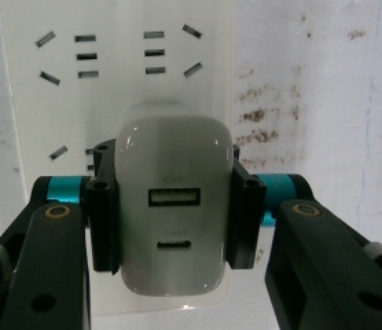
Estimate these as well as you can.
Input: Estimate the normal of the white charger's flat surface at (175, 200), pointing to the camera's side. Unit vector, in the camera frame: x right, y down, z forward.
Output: (0.20, 0.21, -0.96)
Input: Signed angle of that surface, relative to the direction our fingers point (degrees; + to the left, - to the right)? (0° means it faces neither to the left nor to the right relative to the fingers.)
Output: -1
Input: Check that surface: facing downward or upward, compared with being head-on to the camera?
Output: down
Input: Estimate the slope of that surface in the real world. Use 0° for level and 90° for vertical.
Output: 2°
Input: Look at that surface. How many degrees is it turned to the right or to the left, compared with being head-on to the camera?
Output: right by 9°
